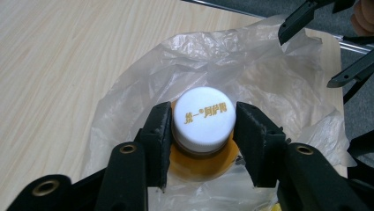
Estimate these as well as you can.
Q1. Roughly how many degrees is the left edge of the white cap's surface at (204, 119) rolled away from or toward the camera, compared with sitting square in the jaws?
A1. toward the camera by 2°

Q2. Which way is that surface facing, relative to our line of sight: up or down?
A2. up

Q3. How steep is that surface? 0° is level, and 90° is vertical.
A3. 2°

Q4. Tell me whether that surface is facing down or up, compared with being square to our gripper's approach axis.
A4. up

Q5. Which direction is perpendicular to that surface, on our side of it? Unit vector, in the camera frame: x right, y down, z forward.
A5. x=0.04, y=-0.34, z=-0.94

